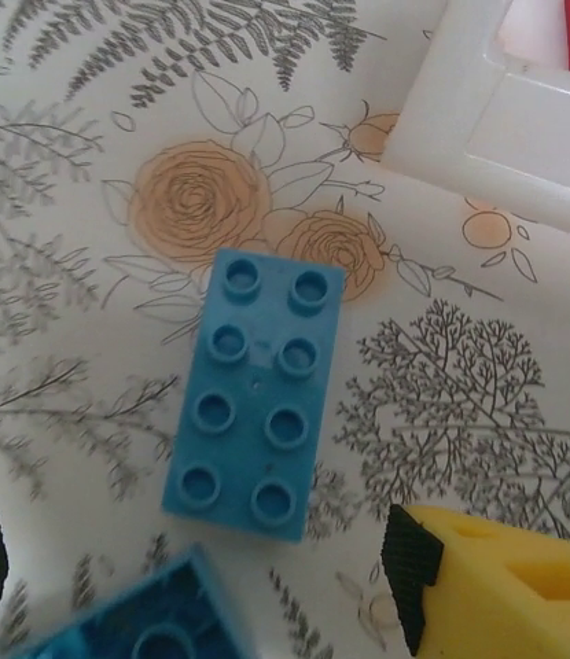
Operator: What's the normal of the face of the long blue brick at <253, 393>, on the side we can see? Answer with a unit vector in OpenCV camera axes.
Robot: [0.11, -0.24, -0.97]
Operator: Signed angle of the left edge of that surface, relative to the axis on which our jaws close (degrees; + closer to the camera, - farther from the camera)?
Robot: -4
